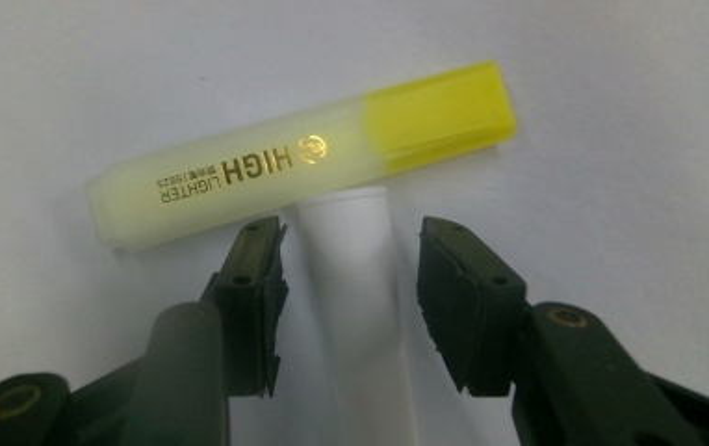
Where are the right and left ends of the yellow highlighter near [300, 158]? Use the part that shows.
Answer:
[509, 95] and [93, 221]
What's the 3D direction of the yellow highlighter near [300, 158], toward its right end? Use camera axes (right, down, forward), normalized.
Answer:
x=0.95, y=-0.30, z=0.14
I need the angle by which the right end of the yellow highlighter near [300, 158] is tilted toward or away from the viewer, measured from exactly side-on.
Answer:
Away by 4°
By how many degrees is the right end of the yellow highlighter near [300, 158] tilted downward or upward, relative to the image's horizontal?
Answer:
Up by 17°
